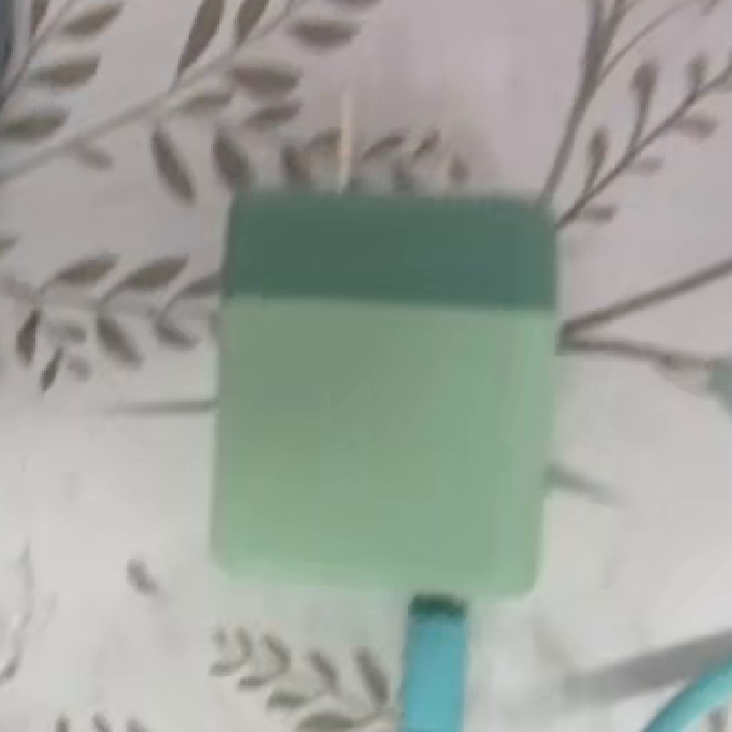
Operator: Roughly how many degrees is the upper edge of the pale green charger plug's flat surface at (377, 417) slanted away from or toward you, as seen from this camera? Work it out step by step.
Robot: Normal (right, down, forward): (0.02, -0.07, -1.00)
Result: Away by 2 deg.
